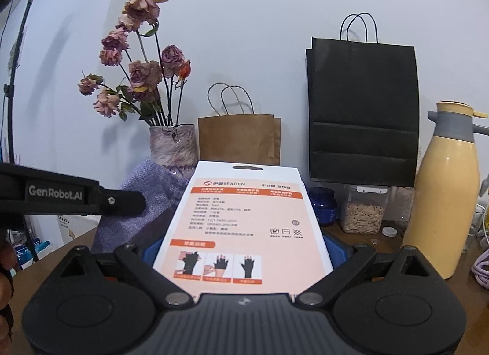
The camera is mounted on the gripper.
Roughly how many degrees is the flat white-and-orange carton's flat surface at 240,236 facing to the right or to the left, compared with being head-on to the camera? right by 4 degrees
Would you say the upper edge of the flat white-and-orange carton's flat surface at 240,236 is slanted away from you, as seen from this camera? yes
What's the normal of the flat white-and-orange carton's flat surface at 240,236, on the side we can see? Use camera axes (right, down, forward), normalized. x=0.06, y=-0.87, z=-0.50
